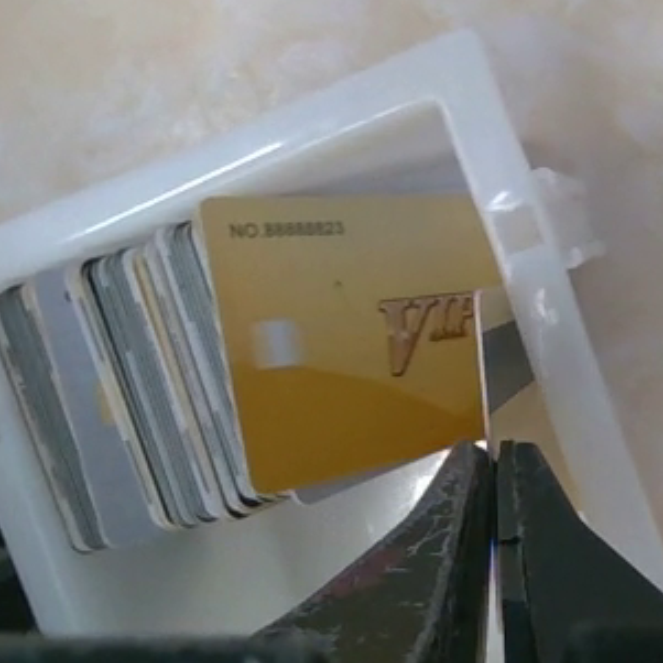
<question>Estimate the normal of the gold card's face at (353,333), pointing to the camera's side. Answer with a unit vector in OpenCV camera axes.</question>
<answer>x=0.30, y=-0.09, z=-0.95</answer>
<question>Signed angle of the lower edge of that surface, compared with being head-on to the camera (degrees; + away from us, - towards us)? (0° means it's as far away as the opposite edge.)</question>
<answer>-5</answer>
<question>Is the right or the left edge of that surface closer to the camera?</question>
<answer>Left</answer>
